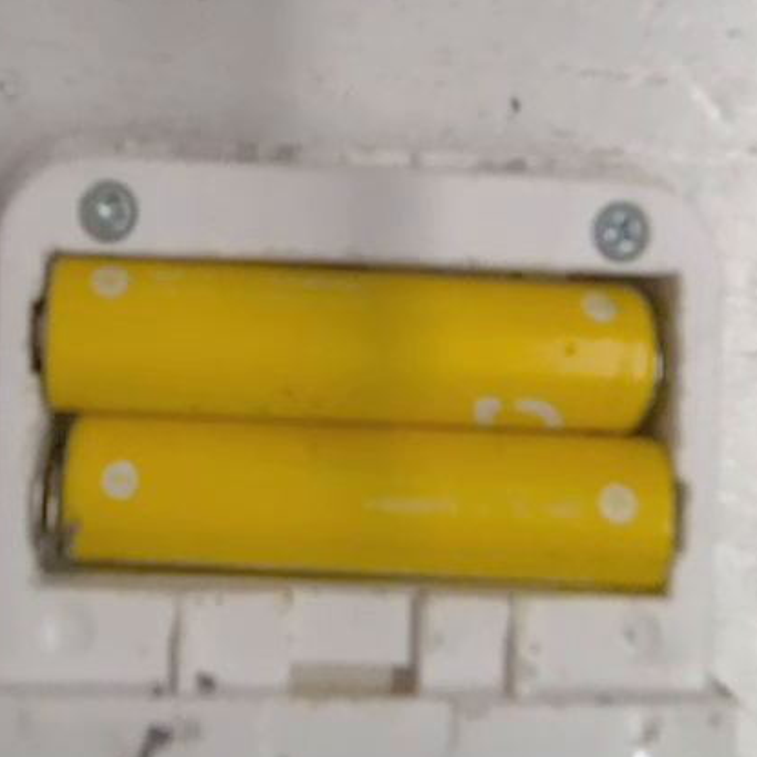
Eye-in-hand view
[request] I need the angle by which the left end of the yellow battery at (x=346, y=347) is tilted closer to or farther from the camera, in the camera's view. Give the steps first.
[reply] Ends: left (x=42, y=334); right (x=661, y=361)
Axis, right to left (right, down, forward): (-0.99, -0.03, -0.10)
Result: 4° closer to the camera
